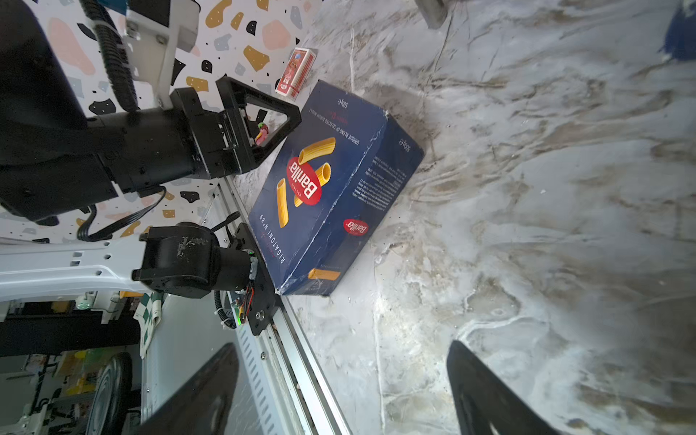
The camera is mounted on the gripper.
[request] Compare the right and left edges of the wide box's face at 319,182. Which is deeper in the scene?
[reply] left
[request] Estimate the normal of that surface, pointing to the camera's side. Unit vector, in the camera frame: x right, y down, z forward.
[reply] [-0.67, -0.23, -0.71]
